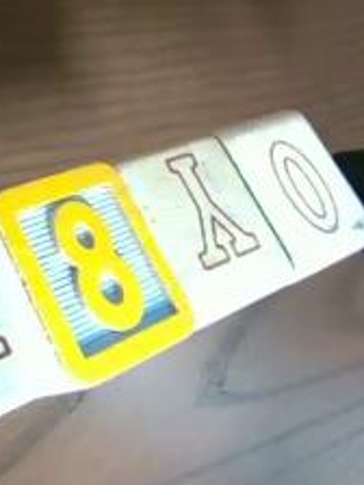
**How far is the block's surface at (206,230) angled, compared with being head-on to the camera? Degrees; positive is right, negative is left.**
51

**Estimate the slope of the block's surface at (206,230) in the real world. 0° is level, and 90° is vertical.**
30°

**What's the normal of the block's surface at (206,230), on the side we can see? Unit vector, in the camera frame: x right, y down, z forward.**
x=0.73, y=-0.26, z=-0.63

